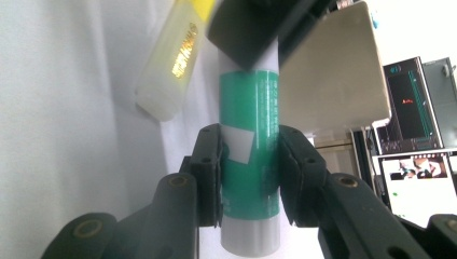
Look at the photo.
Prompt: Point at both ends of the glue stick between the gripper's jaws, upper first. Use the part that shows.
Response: (246,42) and (251,256)

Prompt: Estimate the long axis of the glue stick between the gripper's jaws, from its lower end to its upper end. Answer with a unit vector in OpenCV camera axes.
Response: x=-0.03, y=-0.99, z=-0.11

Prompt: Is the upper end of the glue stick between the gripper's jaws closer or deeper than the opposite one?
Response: Closer

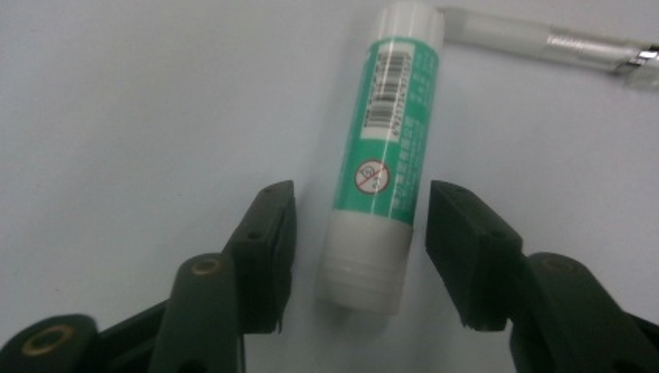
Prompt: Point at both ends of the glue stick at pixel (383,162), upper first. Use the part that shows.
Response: (415,3) and (353,308)

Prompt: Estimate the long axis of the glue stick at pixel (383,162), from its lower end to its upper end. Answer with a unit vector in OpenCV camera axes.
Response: x=0.22, y=-0.96, z=0.19

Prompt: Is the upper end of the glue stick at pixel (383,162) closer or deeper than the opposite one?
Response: Deeper

